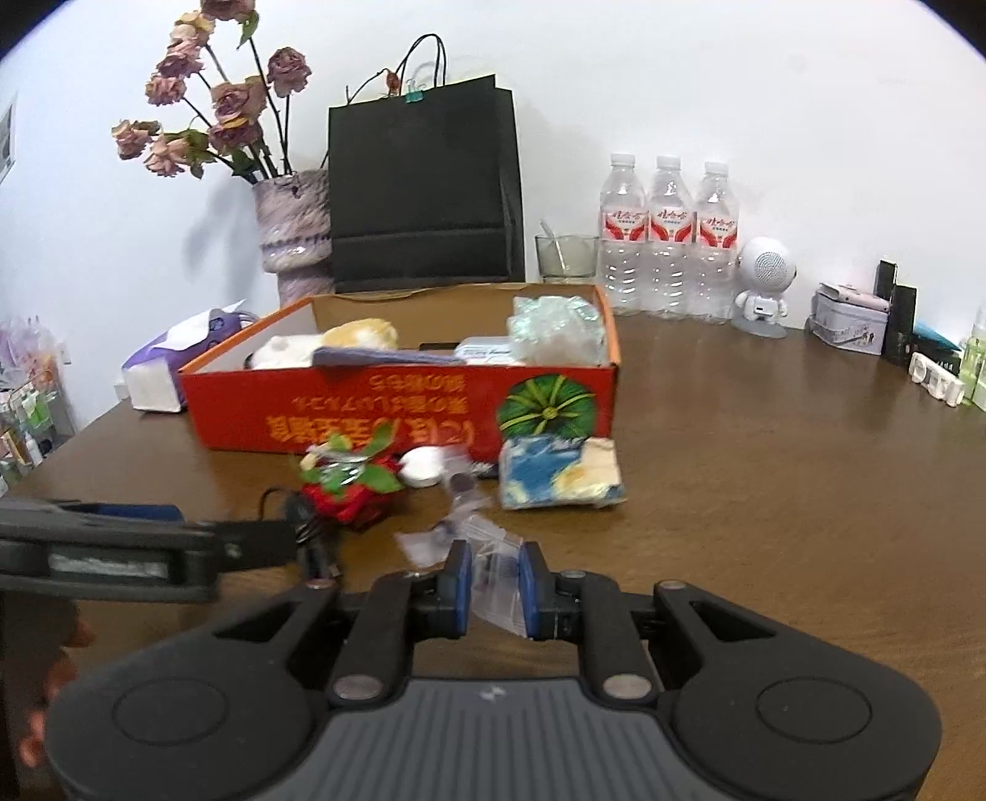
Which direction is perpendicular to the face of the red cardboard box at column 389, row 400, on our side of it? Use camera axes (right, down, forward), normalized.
[-0.16, 0.48, -0.86]
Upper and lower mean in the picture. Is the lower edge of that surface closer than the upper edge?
no
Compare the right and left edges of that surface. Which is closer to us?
the right edge
